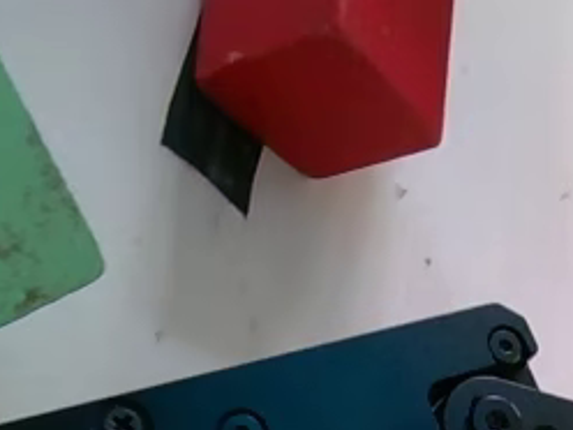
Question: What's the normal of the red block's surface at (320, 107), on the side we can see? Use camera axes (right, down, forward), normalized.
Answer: x=-0.15, y=0.85, z=-0.51

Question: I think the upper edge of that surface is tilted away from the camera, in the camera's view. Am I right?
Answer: No.

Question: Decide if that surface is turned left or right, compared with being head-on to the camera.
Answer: Left.

